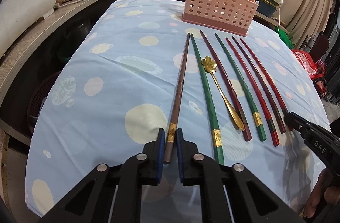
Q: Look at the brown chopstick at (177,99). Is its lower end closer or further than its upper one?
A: closer
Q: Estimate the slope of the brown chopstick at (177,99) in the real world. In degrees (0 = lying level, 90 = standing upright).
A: 1 degree
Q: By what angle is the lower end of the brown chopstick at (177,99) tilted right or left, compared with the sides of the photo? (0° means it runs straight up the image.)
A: 10 degrees left
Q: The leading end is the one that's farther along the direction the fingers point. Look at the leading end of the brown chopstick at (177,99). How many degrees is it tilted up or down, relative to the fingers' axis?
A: 39 degrees up
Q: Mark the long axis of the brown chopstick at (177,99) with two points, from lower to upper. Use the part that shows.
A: (165,164) and (188,33)
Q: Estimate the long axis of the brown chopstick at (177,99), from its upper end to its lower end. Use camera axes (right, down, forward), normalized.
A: (-0.17, 0.85, -0.49)
